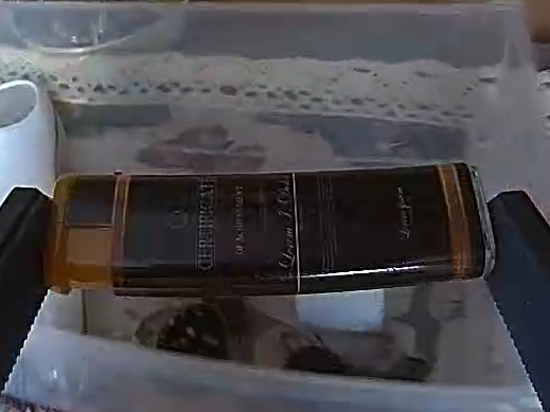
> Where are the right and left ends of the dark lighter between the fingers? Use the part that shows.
column 494, row 220 and column 47, row 235
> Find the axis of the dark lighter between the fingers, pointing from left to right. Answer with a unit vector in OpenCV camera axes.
[1.00, -0.03, 0.02]
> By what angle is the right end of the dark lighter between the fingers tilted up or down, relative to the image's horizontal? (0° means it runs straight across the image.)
up by 2 deg
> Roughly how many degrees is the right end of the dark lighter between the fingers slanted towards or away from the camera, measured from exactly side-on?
away by 1 deg
